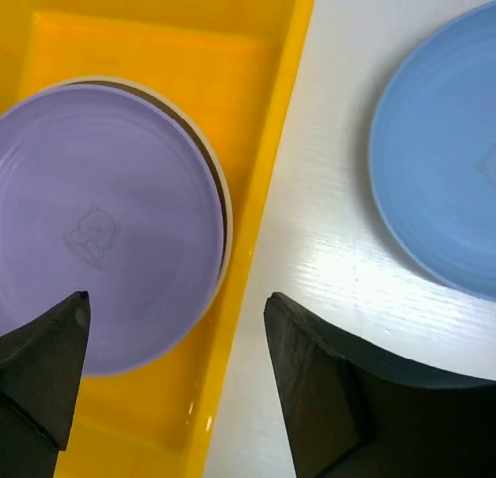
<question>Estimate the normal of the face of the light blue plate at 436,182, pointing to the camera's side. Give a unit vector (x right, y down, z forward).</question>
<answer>(0.00, 0.01, -1.00)</answer>
